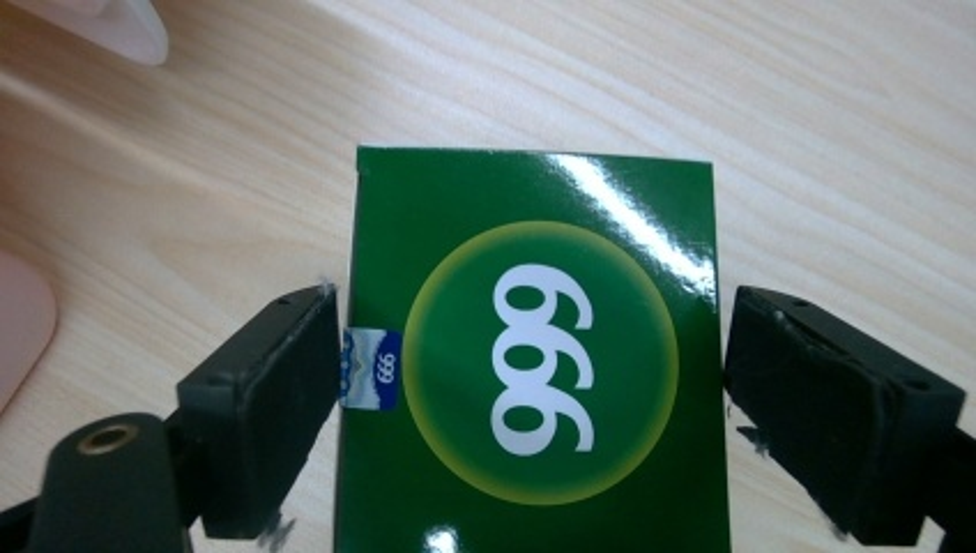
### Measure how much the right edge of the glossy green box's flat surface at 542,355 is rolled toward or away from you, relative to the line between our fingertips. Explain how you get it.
Normal (right, down, forward): (0.04, -0.14, -0.99)
Line between the fingertips: (1.00, 0.01, 0.01)
Result: 2 degrees away from me

